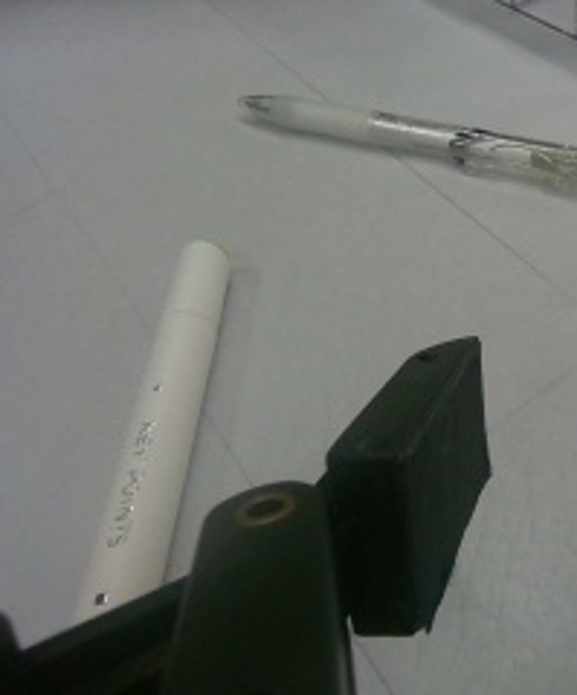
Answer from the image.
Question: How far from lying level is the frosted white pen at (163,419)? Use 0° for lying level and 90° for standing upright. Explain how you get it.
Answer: Ends: upper (208,244); lower (112,617)
Axis, lower to upper (right, down, forward): x=0.09, y=-0.77, z=0.63
Up: x=-0.32, y=-0.62, z=-0.72
Result: 0°

